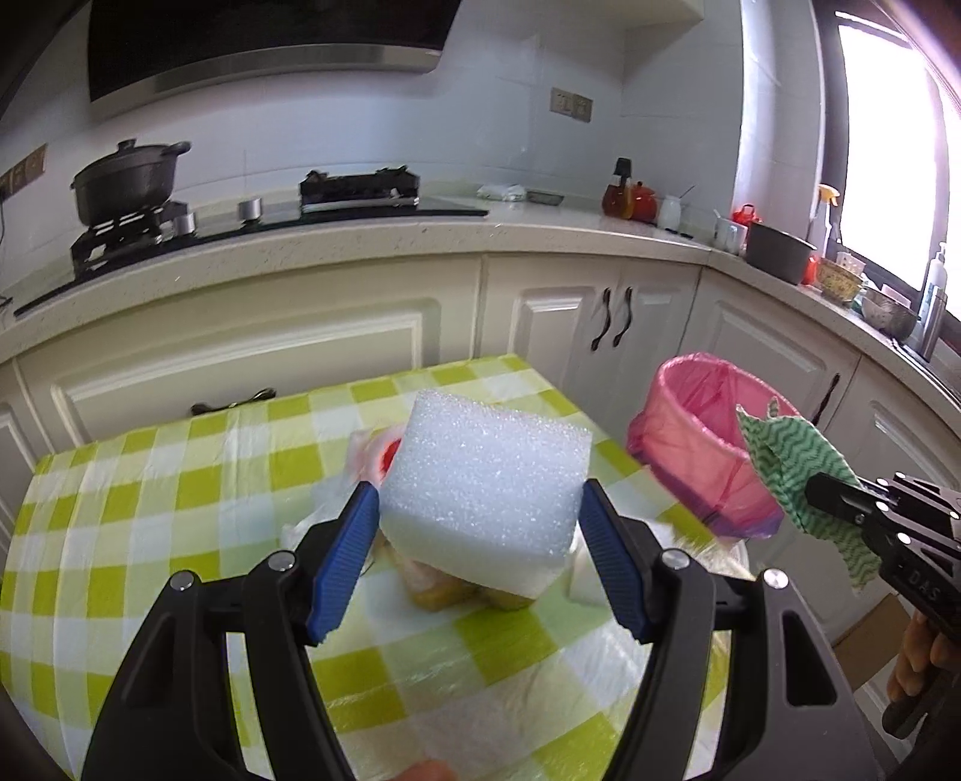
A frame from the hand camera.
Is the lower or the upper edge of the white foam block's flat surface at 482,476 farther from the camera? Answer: Upper
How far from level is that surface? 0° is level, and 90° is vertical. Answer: 21°
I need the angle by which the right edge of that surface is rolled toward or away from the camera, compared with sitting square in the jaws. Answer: Toward by 2°
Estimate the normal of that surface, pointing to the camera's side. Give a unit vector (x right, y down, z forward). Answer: x=-0.01, y=-0.60, z=-0.80
